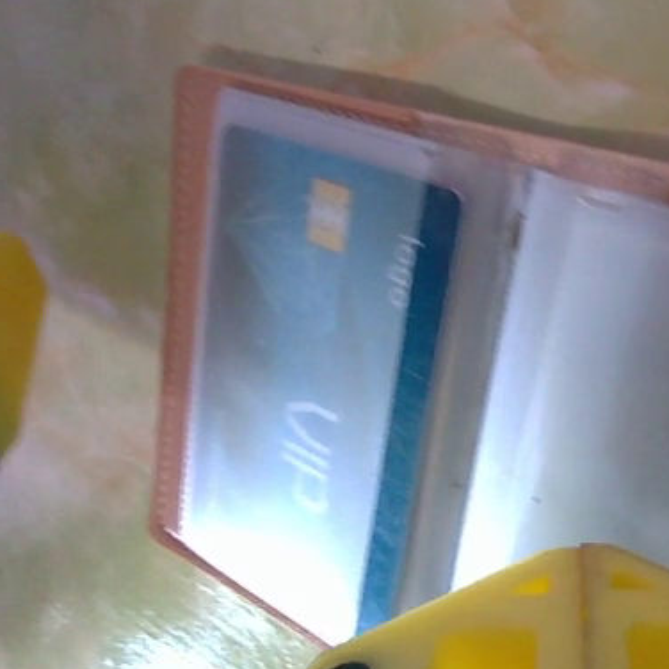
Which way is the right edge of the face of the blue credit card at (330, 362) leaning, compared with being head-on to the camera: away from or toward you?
toward
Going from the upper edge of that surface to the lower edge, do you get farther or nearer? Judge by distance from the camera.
farther
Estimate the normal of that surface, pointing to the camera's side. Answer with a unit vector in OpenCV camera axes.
x=-0.72, y=0.14, z=-0.68
